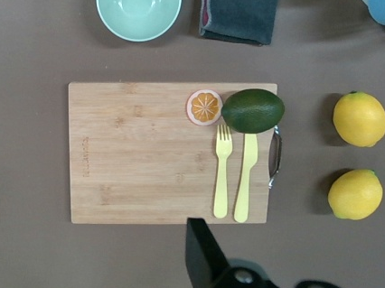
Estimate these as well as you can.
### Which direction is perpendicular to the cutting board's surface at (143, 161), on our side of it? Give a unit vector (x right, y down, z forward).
x=0.20, y=0.28, z=-0.94

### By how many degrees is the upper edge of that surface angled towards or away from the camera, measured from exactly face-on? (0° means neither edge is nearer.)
towards by 19 degrees

